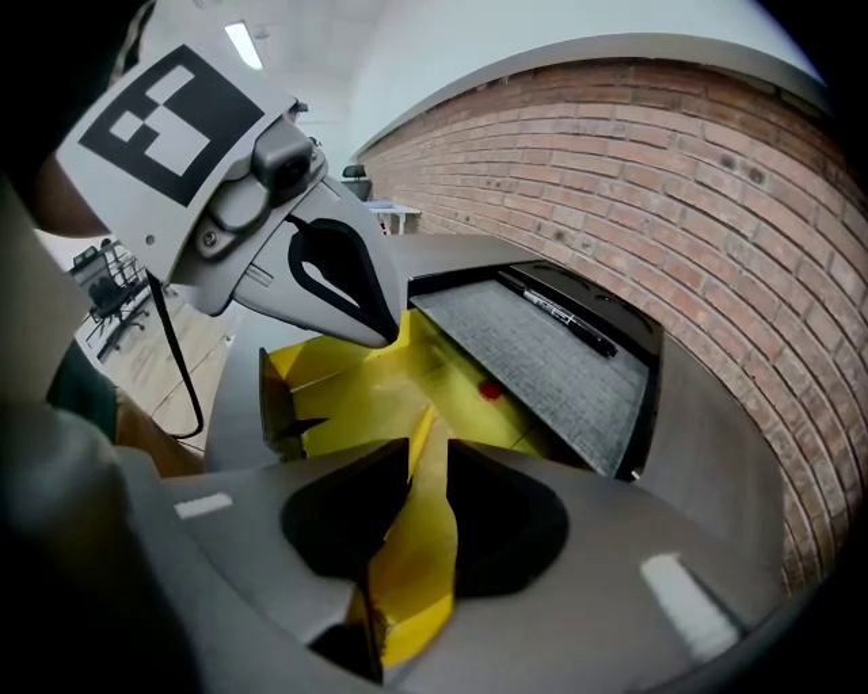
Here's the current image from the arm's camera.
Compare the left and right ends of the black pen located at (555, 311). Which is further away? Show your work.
Ends: right (615, 354); left (497, 275)
Axis, left to right (right, down, forward): (0.49, 0.62, -0.62)
Result: the left end
